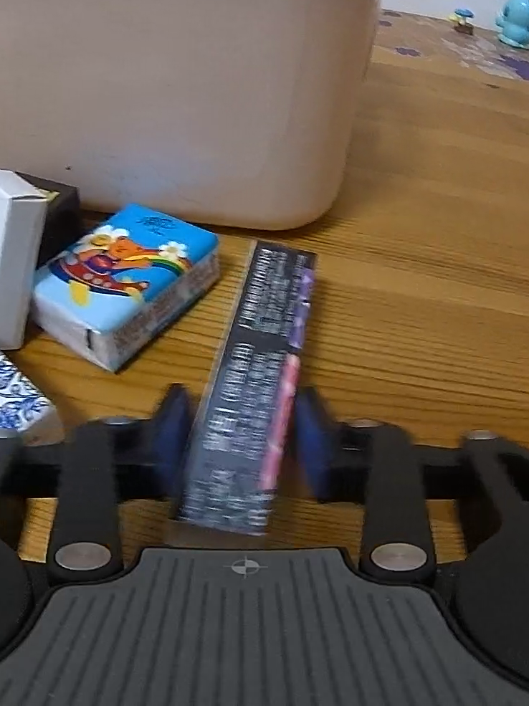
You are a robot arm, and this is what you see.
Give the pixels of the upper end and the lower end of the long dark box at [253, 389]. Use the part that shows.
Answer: [286, 247] and [218, 530]
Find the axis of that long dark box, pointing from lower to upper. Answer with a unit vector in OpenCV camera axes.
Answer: (0.17, -0.76, 0.63)
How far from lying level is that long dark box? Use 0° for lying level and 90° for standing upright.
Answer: 1°
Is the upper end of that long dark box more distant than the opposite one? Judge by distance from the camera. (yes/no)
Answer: yes
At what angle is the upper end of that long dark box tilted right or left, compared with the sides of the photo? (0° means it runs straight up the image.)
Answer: 13° right
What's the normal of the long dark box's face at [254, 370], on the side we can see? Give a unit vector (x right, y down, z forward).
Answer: (0.06, -0.63, -0.77)
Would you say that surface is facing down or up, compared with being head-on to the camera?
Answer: up
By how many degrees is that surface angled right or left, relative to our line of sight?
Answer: 3° right
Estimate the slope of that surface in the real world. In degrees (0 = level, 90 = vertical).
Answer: 1°
